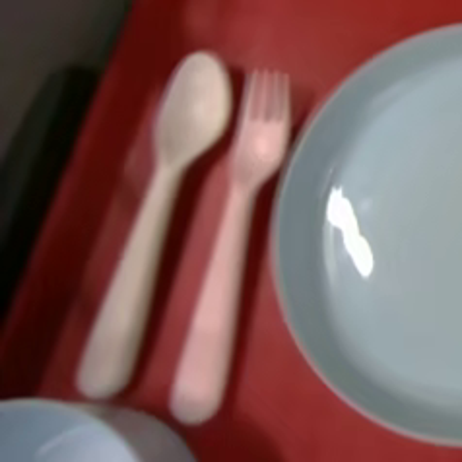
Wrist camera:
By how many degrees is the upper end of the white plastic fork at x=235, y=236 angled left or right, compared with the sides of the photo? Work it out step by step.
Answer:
Ends: upper x=277, y=72; lower x=186, y=424
Result: 15 degrees right.
